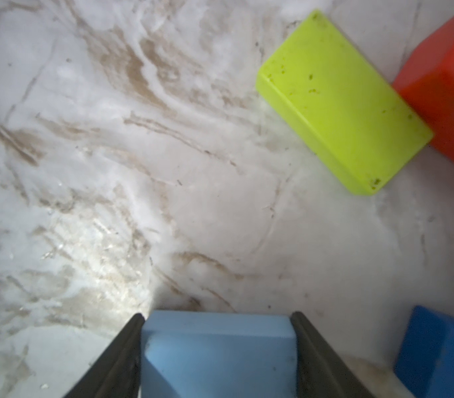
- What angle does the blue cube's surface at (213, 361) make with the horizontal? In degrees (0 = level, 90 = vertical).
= 5°
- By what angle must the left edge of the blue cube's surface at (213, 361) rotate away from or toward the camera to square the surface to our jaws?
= 0°
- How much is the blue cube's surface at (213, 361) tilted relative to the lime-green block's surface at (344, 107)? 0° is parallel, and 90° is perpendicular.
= 5°
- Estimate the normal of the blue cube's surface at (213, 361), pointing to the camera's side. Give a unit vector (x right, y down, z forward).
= [0.04, -0.02, -1.00]
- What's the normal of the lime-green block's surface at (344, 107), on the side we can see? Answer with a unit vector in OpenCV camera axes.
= [-0.04, 0.02, -1.00]
